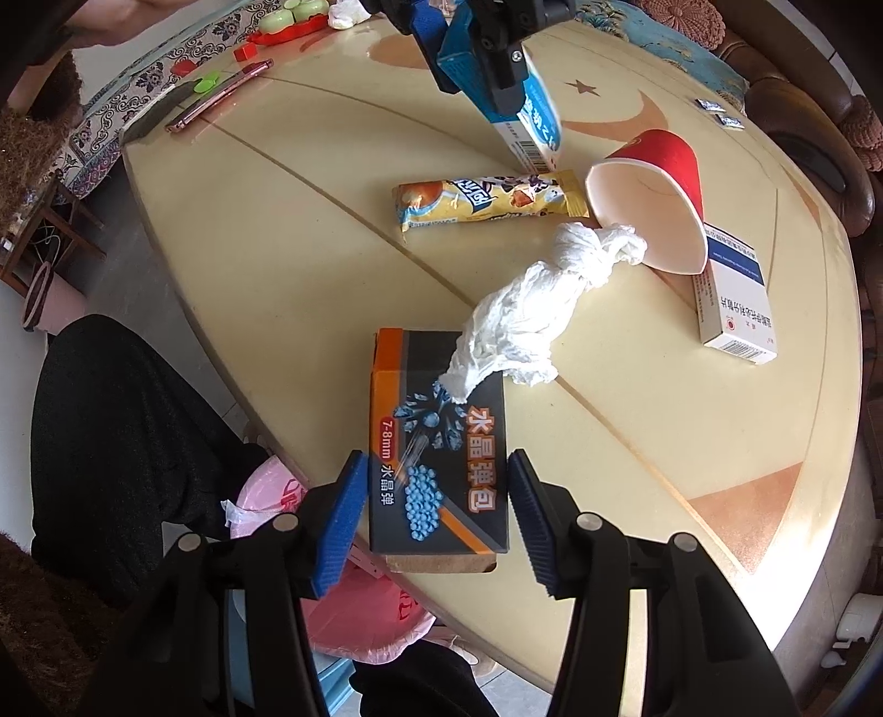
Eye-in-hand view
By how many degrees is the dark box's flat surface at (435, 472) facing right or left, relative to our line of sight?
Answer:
Right by 1 degree.
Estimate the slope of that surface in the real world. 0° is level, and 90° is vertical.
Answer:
5 degrees.
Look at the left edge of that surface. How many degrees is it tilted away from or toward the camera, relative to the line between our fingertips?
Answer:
Toward by 2 degrees.
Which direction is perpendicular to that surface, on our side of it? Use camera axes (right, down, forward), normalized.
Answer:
[0.04, -0.36, -0.93]
